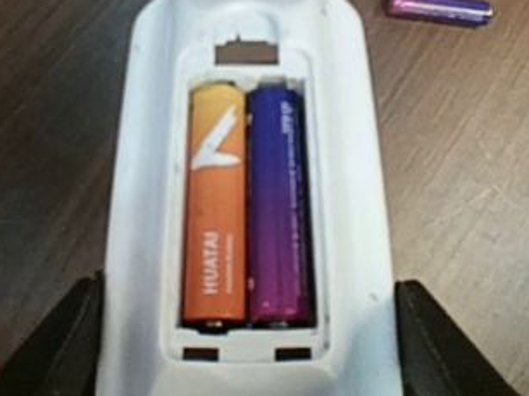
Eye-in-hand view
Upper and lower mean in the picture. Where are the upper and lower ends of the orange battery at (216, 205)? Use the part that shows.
(220, 85) and (212, 326)

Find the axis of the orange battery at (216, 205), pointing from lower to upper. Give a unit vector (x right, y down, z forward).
(-0.01, -0.94, 0.34)

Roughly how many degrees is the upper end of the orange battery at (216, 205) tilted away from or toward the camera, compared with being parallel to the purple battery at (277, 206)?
0°

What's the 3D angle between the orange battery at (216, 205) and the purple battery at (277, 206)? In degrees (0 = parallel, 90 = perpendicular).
1°

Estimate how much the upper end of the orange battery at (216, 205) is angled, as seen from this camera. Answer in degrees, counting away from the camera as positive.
20

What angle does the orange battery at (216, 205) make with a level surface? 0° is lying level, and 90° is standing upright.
24°

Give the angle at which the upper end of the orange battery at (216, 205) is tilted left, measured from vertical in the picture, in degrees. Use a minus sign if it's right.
-2

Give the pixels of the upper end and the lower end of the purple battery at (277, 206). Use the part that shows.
(273, 86) and (281, 326)

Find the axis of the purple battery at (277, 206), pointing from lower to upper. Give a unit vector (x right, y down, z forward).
(-0.03, -0.94, 0.34)

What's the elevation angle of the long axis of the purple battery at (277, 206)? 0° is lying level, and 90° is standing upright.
24°

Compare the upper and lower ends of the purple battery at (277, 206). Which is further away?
upper

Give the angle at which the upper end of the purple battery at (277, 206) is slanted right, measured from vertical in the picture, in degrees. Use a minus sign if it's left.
-2

